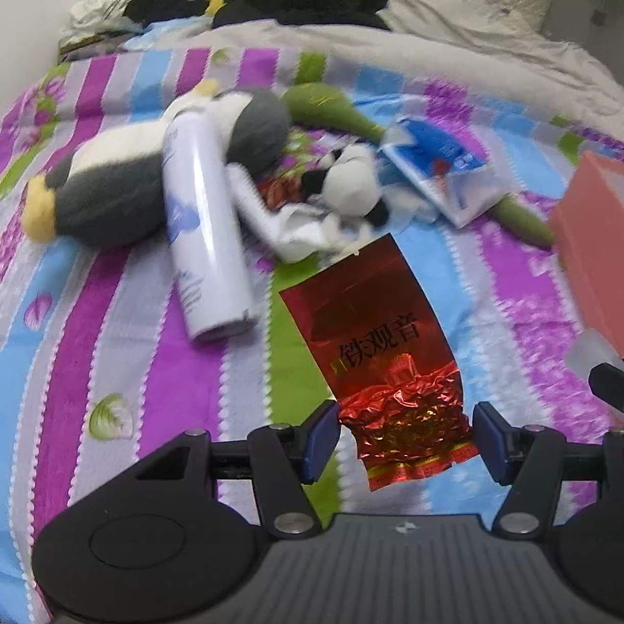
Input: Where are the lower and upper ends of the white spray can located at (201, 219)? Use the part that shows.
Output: (227, 337) and (188, 100)
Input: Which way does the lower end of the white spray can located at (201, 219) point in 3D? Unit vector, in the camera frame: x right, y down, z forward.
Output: x=0.30, y=0.93, z=-0.19
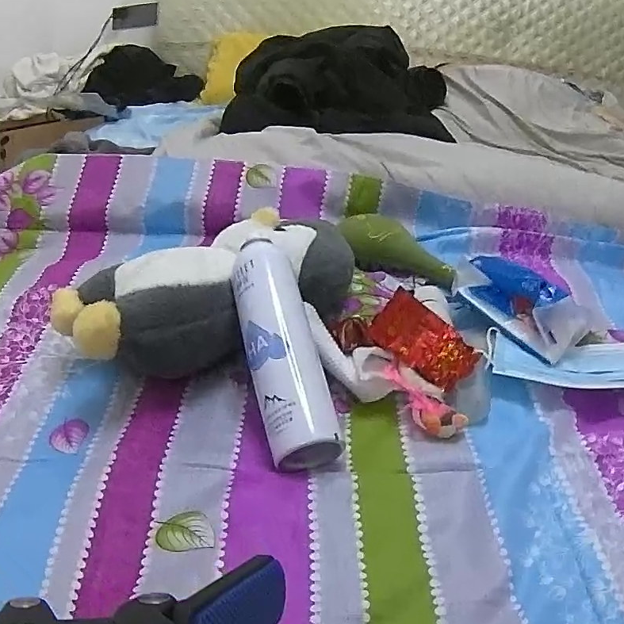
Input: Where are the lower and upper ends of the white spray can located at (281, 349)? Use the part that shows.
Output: (312, 469) and (255, 229)
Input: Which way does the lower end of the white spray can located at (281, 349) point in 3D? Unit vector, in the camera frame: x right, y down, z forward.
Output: x=0.22, y=0.79, z=-0.57
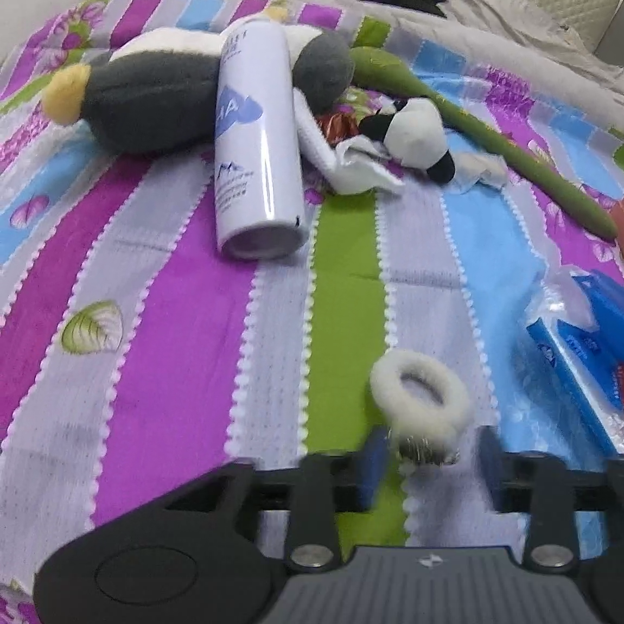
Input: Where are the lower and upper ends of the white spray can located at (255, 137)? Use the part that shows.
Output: (263, 260) and (258, 16)
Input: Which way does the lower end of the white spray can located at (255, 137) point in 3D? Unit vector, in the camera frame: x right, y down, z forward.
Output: x=0.17, y=0.96, z=-0.24
